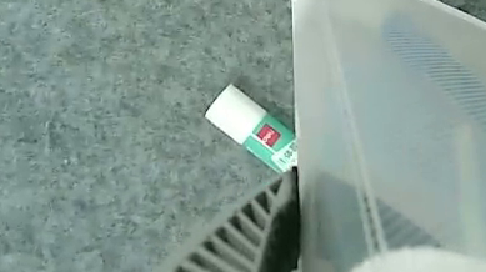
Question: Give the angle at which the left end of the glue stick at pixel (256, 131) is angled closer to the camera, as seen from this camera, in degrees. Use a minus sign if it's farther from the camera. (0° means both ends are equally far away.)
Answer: -5

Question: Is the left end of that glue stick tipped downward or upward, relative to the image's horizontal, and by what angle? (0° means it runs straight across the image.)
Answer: Up by 36 degrees.

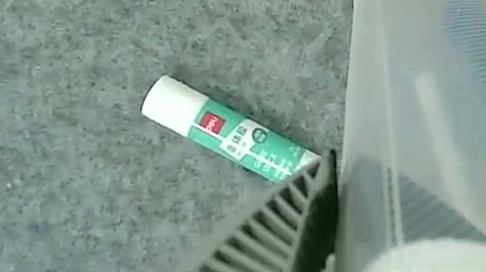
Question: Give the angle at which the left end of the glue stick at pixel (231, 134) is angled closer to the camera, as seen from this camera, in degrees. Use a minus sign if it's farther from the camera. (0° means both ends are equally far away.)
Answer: -7

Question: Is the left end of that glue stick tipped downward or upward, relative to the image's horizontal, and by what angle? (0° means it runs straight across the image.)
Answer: Up by 28 degrees.

